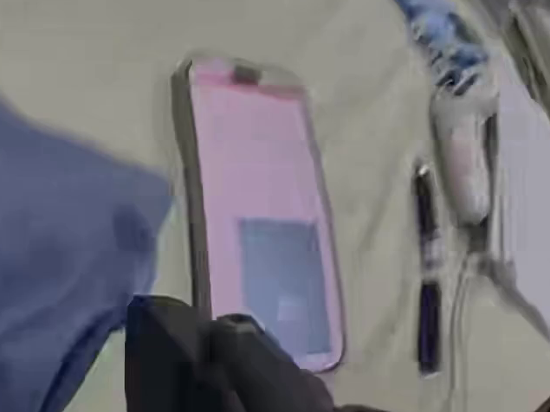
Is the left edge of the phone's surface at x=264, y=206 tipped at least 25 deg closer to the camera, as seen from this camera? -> Yes.
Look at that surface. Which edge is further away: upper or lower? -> Upper.
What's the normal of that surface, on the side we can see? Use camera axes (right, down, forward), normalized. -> [0.61, -0.37, -0.70]
